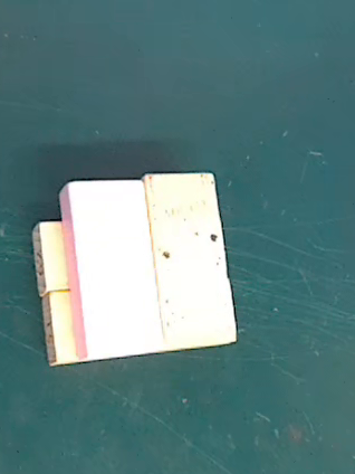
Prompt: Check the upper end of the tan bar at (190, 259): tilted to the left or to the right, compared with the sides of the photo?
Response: left

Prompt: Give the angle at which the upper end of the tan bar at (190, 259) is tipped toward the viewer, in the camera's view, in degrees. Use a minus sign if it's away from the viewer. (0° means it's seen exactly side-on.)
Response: -6

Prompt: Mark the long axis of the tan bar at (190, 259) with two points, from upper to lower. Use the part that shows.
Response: (174, 170) and (207, 348)

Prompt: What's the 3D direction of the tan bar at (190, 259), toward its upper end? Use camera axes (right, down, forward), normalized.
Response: x=-0.19, y=-0.97, z=0.13

